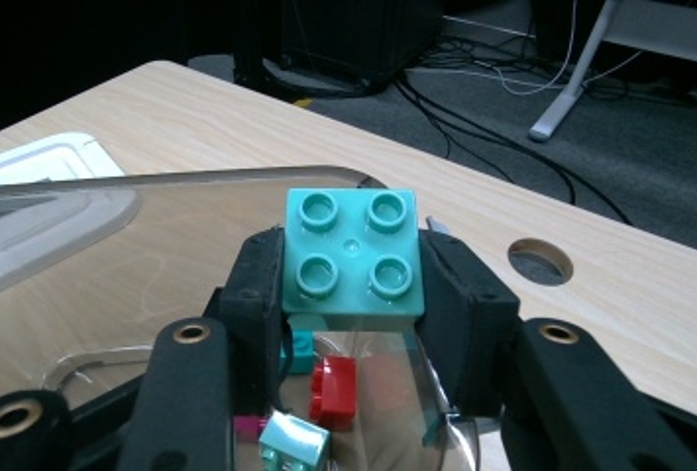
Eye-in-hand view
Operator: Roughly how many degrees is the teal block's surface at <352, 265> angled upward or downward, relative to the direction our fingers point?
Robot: upward by 43 deg
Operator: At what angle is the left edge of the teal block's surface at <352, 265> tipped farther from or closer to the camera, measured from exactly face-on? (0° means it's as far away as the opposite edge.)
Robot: closer to the camera by 2 deg
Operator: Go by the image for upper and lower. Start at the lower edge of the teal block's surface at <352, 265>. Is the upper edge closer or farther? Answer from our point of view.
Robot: farther
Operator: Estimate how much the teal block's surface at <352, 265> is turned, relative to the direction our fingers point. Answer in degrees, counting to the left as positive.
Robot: 5
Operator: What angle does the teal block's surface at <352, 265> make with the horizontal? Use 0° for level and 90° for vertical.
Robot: 19 deg
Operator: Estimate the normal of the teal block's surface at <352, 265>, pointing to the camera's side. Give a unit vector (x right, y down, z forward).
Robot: x=0.02, y=-0.44, z=-0.90
